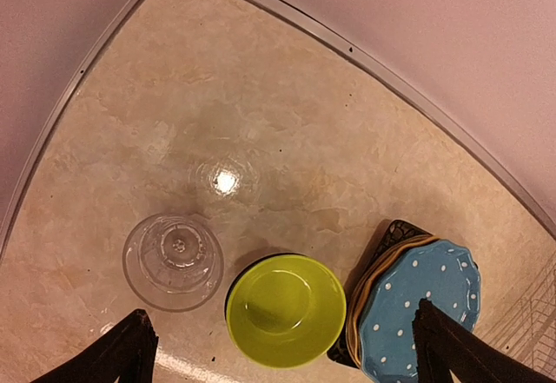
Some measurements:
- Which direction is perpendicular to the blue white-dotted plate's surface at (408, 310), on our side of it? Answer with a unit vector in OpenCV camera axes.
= [0.27, -0.03, -0.96]
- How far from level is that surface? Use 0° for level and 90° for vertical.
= 3 degrees.
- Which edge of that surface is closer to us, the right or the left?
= Left.
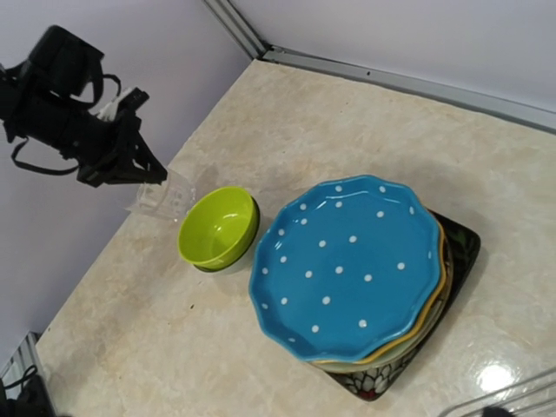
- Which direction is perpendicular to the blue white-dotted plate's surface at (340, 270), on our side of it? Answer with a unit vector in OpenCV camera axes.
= [-0.48, -0.51, -0.72]
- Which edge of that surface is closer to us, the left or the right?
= Right.
